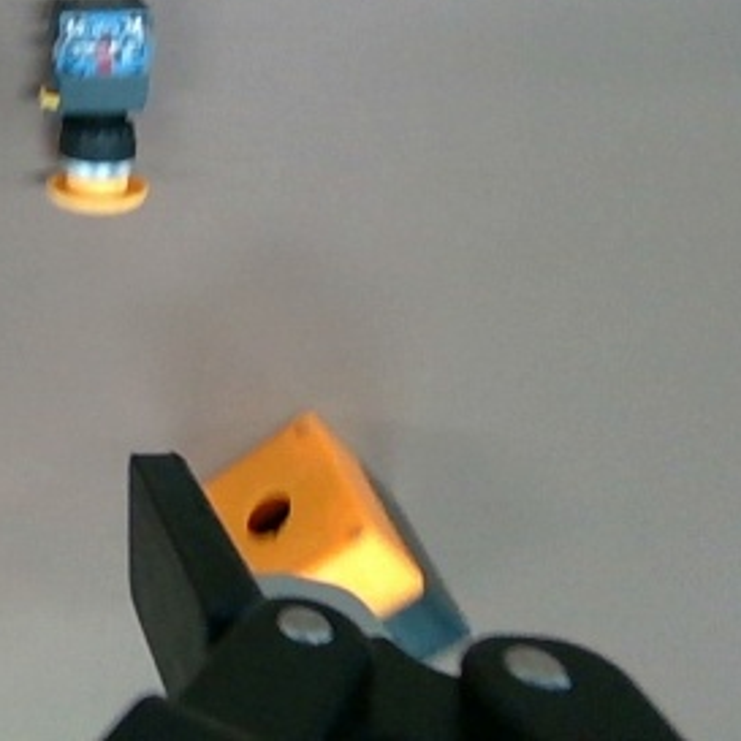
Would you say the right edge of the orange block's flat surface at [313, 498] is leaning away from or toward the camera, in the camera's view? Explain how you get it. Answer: Normal (right, down, forward): x=-0.51, y=-0.59, z=-0.62
Result: Toward
